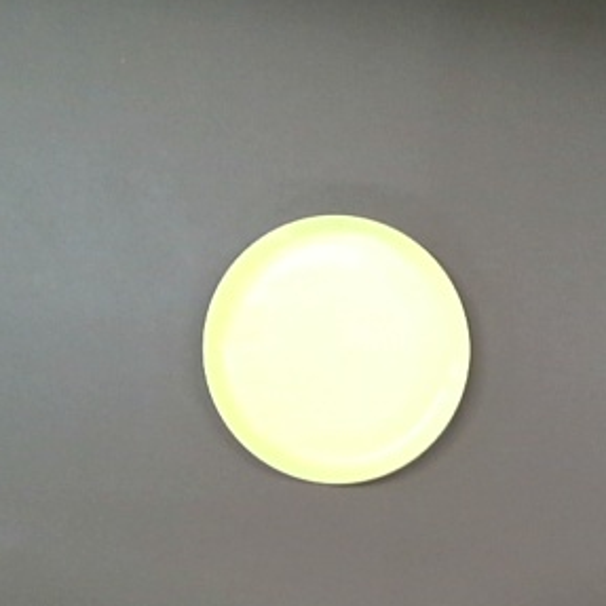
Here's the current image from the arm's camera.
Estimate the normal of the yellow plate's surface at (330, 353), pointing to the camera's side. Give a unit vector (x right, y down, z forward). [-0.15, -0.09, -0.98]
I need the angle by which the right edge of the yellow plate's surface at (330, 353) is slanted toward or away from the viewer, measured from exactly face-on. toward the viewer by 7 degrees
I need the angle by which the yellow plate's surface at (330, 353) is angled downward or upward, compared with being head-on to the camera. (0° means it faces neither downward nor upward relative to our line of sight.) upward by 2 degrees
